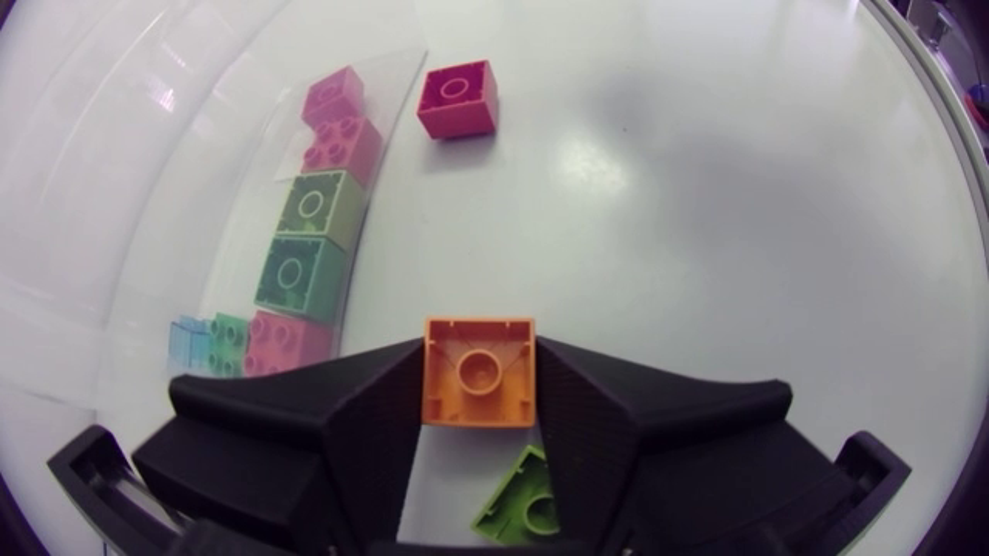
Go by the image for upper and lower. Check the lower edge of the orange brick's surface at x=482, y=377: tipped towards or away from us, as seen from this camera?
Towards.

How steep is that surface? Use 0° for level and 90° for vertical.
14 deg.

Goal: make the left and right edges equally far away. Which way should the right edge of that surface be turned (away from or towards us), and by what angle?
Turn it away from us by 3 deg.

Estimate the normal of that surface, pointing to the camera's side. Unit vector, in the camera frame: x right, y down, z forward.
(-0.02, -0.41, -0.91)

